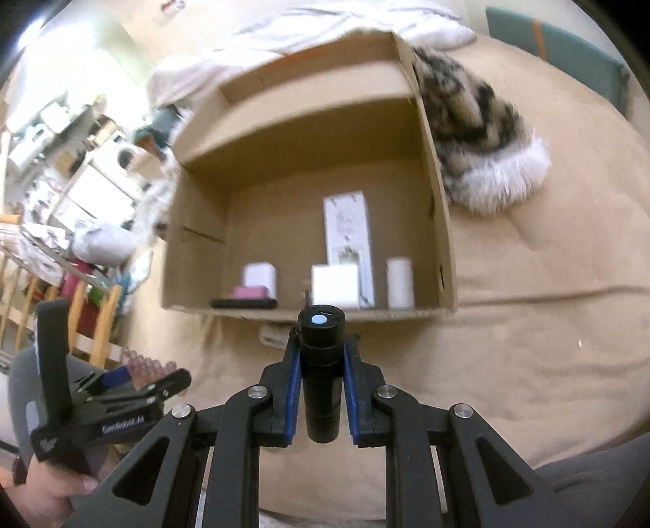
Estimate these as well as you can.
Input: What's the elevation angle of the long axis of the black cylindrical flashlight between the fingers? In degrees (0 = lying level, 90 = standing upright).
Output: 45°
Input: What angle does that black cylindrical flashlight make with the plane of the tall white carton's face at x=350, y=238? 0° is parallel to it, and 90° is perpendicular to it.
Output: 25°
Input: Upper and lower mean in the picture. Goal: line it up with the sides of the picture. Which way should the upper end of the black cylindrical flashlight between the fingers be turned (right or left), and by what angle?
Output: Turn it 1° right
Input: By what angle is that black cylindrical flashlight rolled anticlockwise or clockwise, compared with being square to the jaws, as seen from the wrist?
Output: 1° anticlockwise
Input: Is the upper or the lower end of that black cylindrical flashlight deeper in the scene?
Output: The lower end
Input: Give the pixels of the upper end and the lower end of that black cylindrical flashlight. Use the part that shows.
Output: x=321, y=304 and x=323, y=443
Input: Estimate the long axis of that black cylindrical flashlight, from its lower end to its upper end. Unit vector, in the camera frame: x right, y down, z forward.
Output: [-0.01, -0.96, -0.29]
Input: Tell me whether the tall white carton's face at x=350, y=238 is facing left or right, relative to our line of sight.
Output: Left
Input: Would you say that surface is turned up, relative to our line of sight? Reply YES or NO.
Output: YES
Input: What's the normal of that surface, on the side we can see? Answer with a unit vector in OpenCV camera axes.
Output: [-0.34, -0.17, -0.93]
